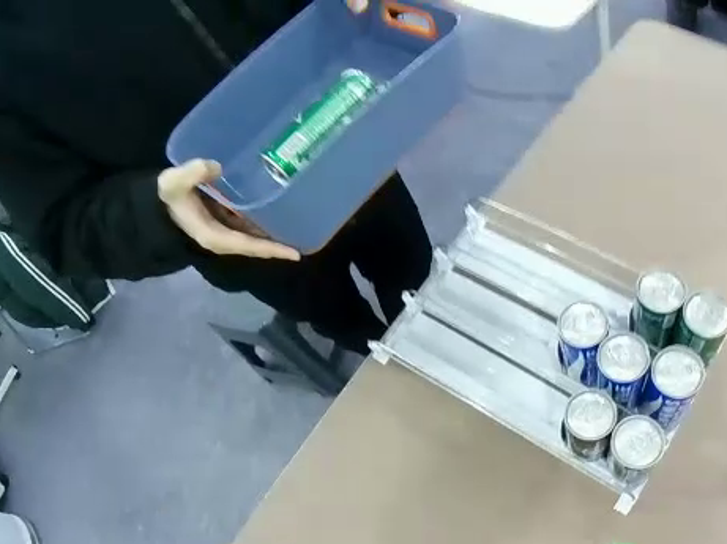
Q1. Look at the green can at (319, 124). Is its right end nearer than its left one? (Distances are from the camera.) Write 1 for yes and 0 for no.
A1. 0

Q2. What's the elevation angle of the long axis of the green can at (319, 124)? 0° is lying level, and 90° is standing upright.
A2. 0 degrees

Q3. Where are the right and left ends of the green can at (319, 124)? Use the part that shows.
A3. (370, 77) and (269, 173)

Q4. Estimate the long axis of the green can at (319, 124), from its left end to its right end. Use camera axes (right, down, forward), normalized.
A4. x=0.67, y=-0.73, z=0.11

